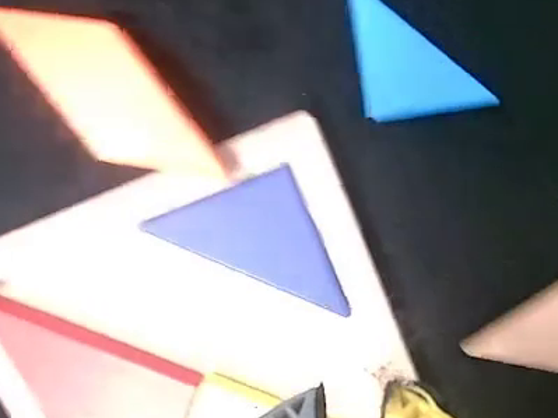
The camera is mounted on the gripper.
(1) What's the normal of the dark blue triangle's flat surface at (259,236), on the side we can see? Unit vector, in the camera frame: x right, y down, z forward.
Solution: [-0.13, 0.18, -0.97]
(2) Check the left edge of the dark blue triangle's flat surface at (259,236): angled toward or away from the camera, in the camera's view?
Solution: away
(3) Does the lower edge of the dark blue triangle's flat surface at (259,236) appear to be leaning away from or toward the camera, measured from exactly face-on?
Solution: away
